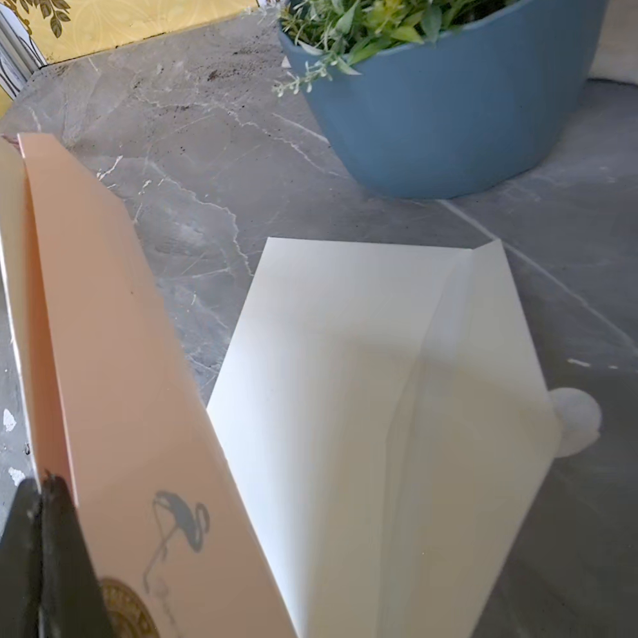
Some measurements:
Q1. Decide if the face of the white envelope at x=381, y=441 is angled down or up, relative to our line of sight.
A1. Up.

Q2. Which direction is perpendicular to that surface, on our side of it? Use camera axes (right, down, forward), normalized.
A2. (-0.16, -0.51, -0.85)

